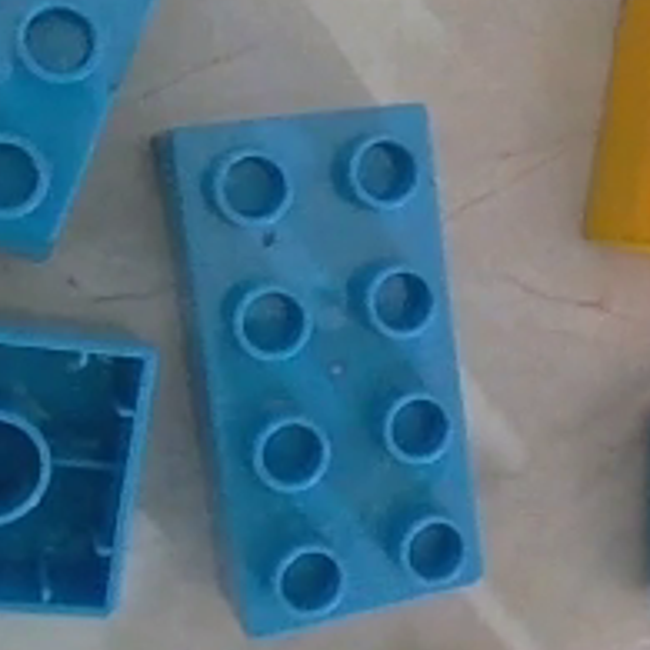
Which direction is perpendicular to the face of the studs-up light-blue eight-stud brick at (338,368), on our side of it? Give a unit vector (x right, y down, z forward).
(0.20, 0.13, -0.97)
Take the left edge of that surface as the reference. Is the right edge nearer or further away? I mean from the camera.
further away
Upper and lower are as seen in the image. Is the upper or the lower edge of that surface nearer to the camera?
the upper edge
